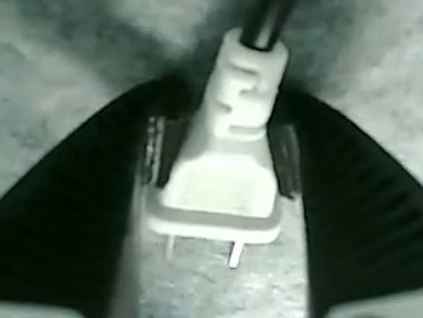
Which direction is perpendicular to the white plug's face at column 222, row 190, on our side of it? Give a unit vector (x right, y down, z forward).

x=0.01, y=0.72, z=-0.69

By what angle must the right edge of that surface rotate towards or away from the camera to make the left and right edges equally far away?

Turn it 2 degrees towards the camera.

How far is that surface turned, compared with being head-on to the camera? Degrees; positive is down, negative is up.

48

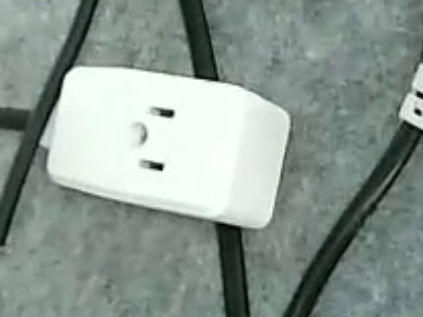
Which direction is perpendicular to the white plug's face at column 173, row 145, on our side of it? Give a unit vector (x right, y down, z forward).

x=-0.57, y=-0.23, z=-0.79

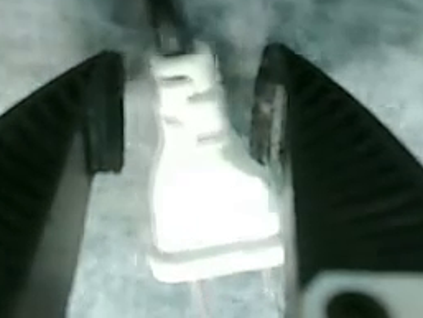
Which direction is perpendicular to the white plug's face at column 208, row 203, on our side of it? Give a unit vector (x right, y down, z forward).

x=0.04, y=0.50, z=-0.87

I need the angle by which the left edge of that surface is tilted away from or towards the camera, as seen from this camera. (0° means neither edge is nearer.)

3 degrees towards the camera.

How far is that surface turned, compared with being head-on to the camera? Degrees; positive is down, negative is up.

33

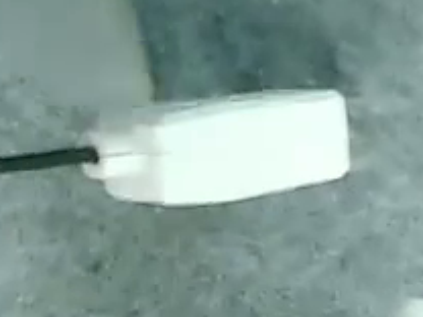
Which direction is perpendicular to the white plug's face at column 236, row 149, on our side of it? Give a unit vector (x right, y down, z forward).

x=0.35, y=0.16, z=-0.92

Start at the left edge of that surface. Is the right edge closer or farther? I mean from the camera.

Farther.

